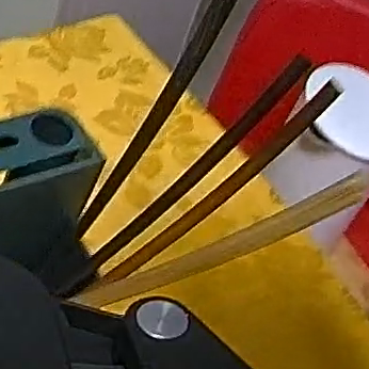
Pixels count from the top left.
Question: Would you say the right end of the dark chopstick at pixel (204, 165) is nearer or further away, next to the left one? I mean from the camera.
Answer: Nearer

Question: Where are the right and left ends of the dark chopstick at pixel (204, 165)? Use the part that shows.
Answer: (306, 56) and (91, 264)

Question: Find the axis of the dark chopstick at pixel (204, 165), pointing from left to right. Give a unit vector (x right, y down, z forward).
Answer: x=0.73, y=-0.64, z=-0.23

